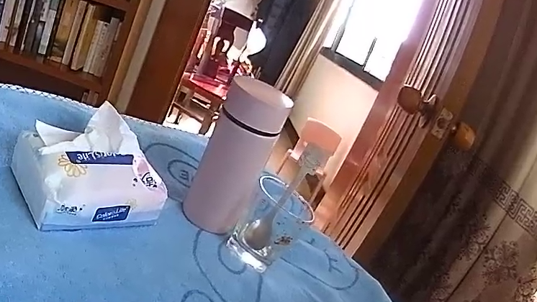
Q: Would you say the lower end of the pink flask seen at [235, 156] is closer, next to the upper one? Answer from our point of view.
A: No
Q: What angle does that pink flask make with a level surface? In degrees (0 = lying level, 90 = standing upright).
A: 82 degrees
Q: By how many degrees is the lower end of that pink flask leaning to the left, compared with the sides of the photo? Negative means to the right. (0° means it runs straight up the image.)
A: 22
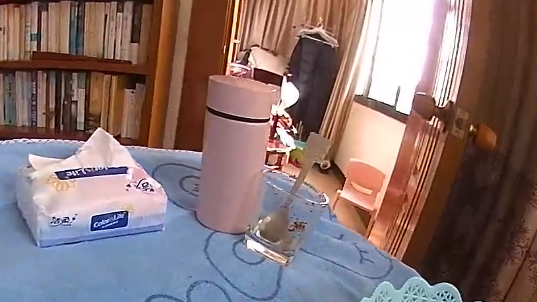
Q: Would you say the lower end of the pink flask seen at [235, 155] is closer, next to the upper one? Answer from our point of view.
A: No
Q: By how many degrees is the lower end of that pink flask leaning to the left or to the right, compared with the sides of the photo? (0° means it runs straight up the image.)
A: To the left by 5 degrees
